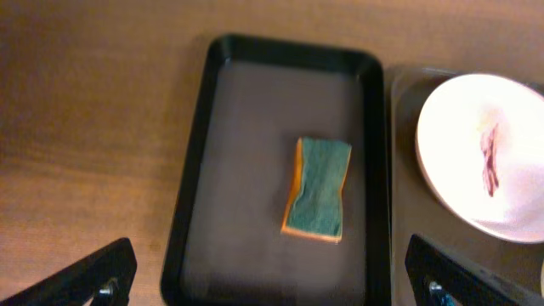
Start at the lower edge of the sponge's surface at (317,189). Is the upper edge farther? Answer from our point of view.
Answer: Yep
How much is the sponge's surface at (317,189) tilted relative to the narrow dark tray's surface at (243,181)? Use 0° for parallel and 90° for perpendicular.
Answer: 1°
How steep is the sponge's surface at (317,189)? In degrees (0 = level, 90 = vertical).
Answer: 1°
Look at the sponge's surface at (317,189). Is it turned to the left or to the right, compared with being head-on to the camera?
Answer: Right
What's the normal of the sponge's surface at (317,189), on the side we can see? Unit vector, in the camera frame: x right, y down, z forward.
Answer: x=0.07, y=-0.33, z=-0.94
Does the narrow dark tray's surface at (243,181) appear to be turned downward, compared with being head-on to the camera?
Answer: Nope
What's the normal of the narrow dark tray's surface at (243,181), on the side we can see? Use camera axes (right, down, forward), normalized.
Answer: x=0.06, y=-0.32, z=-0.95
